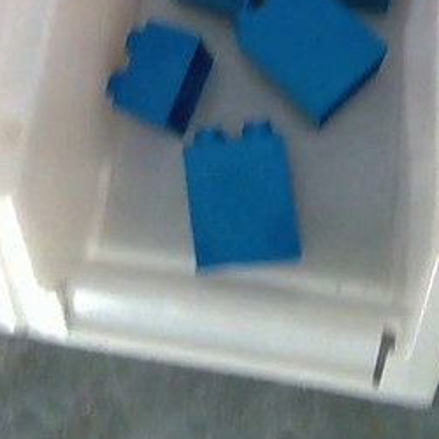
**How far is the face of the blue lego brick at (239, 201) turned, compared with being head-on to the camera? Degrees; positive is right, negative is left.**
-6

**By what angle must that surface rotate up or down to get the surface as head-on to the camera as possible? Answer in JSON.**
{"turn": "down", "degrees": 2}

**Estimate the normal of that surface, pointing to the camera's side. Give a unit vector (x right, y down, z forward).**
x=-0.13, y=-0.01, z=-0.99

